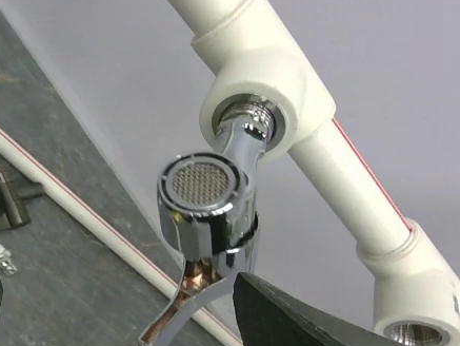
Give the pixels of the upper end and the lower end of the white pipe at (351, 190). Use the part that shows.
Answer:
(310, 133) and (394, 250)
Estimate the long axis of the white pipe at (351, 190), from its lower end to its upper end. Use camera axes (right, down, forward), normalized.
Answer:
(-0.58, -0.67, -0.46)
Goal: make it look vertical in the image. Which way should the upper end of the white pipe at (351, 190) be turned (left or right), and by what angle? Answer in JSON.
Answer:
{"turn": "right", "degrees": 36}
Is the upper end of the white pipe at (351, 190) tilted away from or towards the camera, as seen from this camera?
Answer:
Towards.
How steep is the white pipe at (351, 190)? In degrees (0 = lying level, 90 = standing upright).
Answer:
1°.
